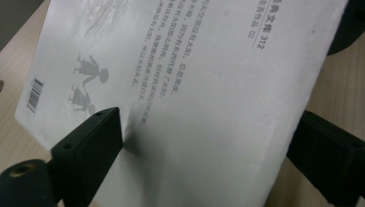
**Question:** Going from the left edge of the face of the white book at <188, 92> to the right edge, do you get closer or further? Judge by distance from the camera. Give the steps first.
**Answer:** Normal (right, down, forward): (-0.50, -0.11, -0.86)
Result: closer

